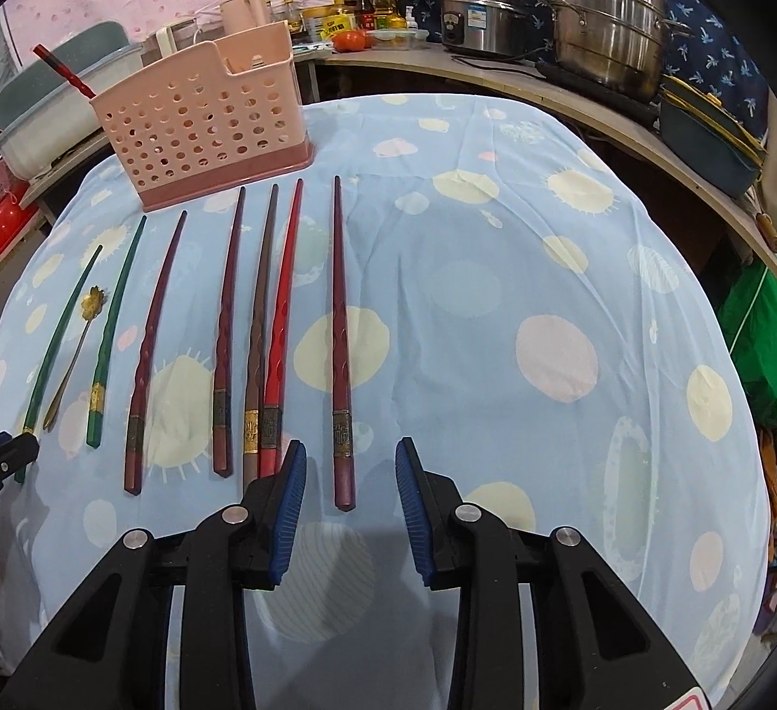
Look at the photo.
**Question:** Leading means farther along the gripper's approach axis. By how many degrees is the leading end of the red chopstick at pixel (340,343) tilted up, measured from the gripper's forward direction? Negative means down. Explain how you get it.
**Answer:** Ends: upper (337,176); lower (345,511)
Axis, lower to upper (right, down, forward): (-0.09, -0.84, 0.53)
Fingers: (-0.11, -0.22, 0.97)
Result: 44

